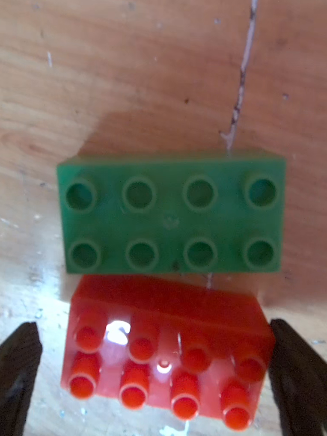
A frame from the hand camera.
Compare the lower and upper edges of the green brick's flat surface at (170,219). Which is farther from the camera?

The lower edge.

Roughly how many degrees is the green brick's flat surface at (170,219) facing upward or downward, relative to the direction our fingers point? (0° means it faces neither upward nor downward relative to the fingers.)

Upward by 17°.

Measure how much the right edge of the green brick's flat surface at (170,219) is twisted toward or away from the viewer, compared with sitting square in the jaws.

Toward the viewer by 2°.

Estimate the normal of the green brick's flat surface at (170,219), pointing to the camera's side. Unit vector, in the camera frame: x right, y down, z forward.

[-0.01, 0.31, -0.95]

